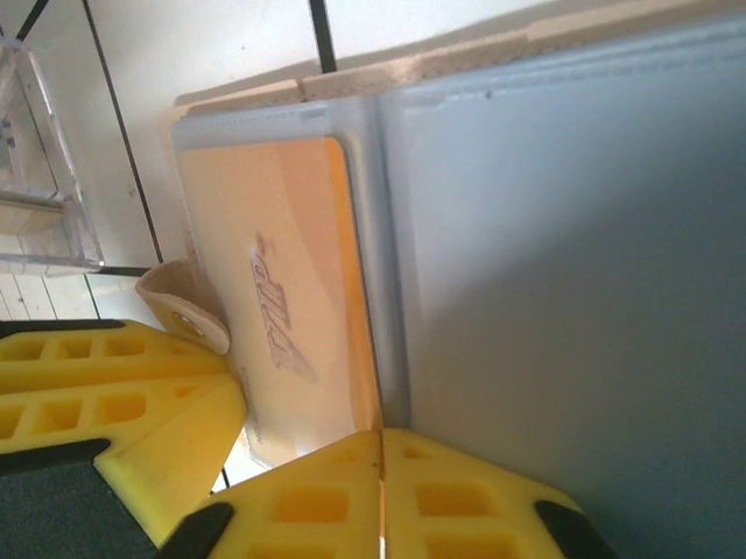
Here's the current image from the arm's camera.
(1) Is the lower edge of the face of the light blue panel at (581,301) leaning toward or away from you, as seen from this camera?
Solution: Away from me
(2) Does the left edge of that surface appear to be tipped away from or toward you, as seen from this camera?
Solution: Away from me
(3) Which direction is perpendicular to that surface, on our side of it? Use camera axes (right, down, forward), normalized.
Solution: [-0.59, 0.31, -0.74]
